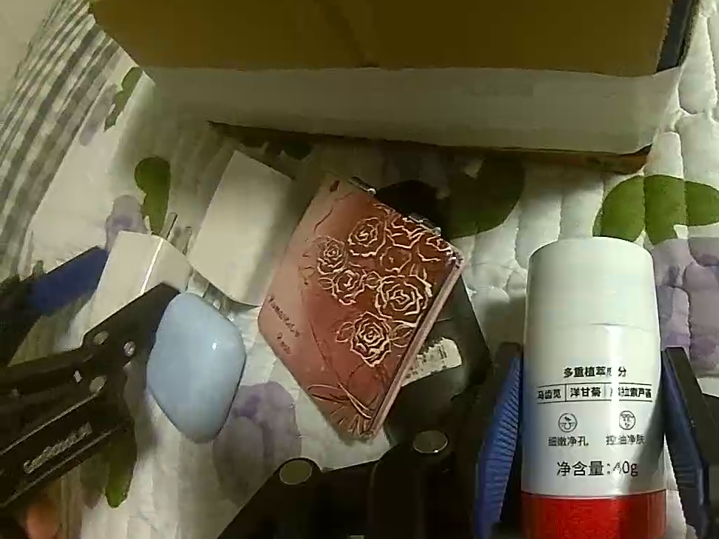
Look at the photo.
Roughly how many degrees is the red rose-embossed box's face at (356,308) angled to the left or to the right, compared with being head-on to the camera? 43 deg left
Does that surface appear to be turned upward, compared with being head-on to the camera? yes
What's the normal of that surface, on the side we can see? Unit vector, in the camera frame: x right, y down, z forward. (-0.66, -0.22, -0.72)
